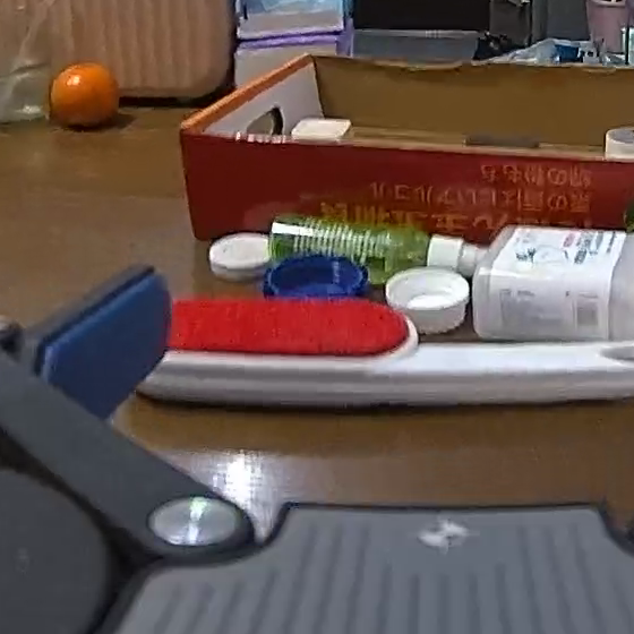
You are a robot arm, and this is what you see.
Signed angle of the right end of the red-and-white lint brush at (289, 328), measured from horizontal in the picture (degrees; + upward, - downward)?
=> -1
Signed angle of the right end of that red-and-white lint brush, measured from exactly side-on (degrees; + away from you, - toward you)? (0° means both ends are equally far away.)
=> -4
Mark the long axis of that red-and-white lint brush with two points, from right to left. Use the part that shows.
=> (411, 328) and (168, 325)
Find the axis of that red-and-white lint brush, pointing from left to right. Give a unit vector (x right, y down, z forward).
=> [1.00, 0.00, -0.04]
